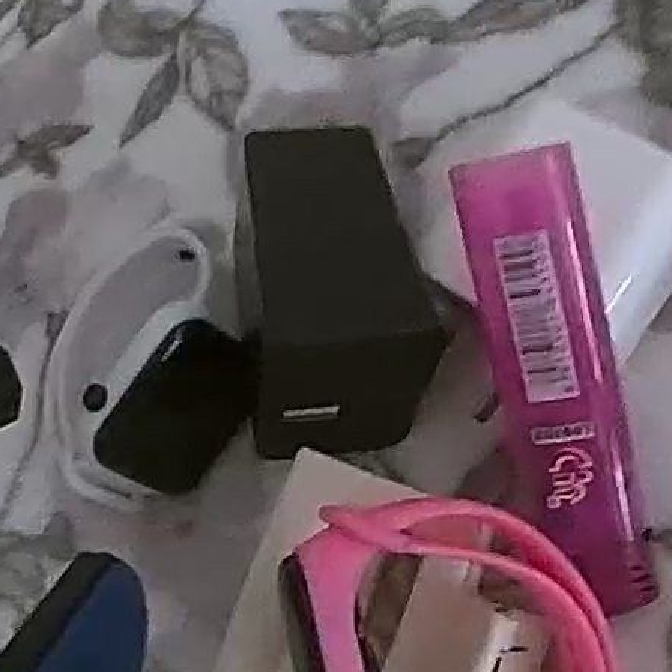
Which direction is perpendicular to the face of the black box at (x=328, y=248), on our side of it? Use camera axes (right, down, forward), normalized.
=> [0.04, -0.57, -0.82]
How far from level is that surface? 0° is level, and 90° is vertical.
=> 30°.
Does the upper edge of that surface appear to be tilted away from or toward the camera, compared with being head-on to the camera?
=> Away from the camera.
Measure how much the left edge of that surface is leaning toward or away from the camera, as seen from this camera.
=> 3° toward the camera.
